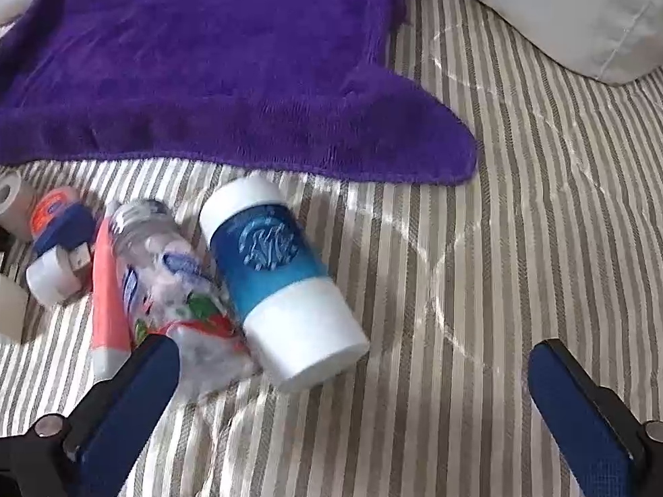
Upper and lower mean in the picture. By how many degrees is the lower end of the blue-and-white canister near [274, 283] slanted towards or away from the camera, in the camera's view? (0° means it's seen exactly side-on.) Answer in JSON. {"direction": "towards", "degrees": 25}
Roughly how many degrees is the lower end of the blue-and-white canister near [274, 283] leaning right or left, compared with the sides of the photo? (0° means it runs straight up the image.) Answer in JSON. {"direction": "right", "degrees": 26}
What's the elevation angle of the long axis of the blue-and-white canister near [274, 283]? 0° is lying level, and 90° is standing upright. 1°.
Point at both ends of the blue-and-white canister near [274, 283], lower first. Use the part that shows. [324, 381] and [229, 182]
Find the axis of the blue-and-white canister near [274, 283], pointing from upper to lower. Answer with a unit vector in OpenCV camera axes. x=0.45, y=0.79, z=-0.40
